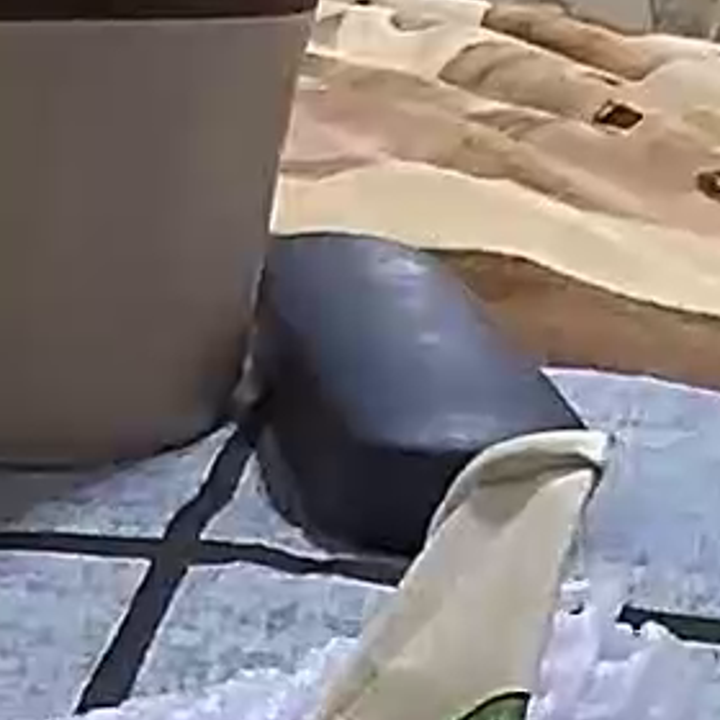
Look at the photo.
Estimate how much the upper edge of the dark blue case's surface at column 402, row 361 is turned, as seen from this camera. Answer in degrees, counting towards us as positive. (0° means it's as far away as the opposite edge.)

-68

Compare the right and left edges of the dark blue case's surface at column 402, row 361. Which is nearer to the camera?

left

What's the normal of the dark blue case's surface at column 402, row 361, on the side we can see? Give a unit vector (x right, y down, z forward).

[0.10, -0.92, -0.38]

